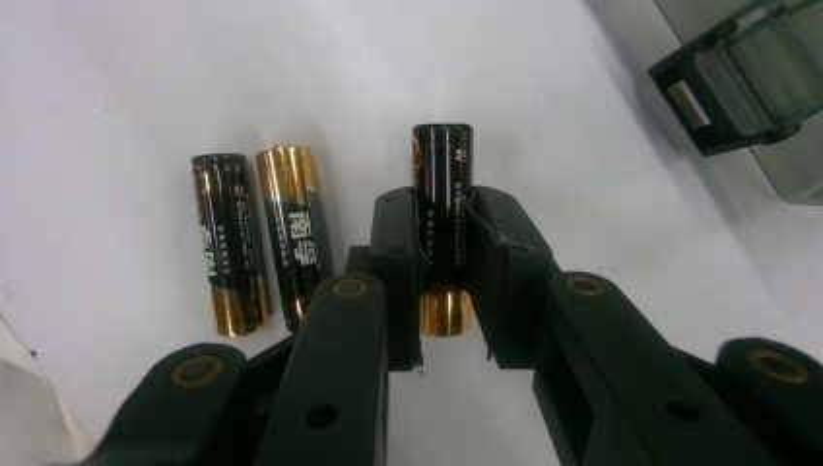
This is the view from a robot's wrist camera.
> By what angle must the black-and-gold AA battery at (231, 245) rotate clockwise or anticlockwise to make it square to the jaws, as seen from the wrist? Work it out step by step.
Ends: upper (218, 155); lower (245, 334)
Axis, lower to upper (right, down, forward): (-0.09, -0.99, -0.12)
Fingers: (-0.01, -0.31, 0.95)
Result: Turn it clockwise by 6 degrees
